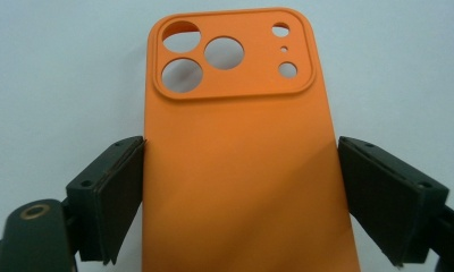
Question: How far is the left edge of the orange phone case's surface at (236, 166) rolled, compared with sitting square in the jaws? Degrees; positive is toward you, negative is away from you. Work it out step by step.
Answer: Normal (right, down, forward): x=0.04, y=-0.27, z=-0.96
Line between the fingertips: x=1.00, y=0.00, z=0.05
Result: 0

